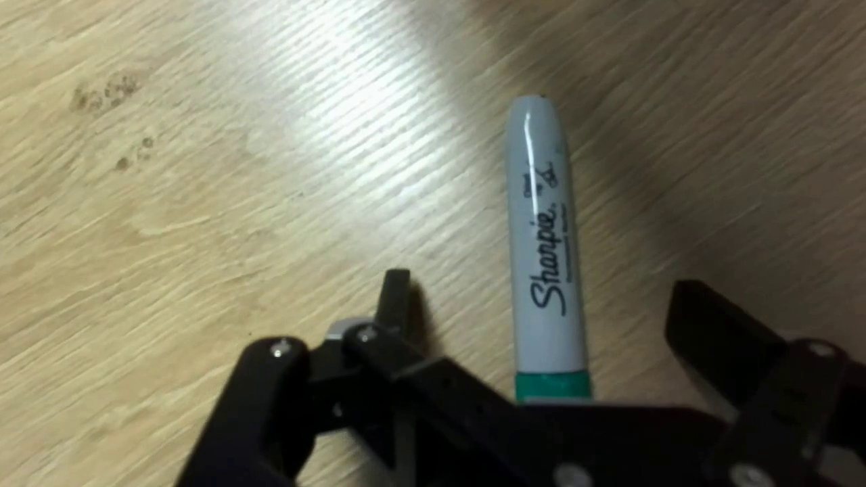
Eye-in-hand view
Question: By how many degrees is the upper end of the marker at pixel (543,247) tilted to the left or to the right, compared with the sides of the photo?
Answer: 5 degrees left

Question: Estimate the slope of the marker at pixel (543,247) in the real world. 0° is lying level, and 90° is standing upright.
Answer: 2 degrees

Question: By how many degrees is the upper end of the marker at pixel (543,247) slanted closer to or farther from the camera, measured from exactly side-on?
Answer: 8 degrees farther

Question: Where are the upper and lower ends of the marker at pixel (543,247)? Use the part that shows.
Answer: (531,95) and (555,401)

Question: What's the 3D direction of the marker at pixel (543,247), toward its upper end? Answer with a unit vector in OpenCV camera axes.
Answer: [-0.05, -0.99, 0.14]

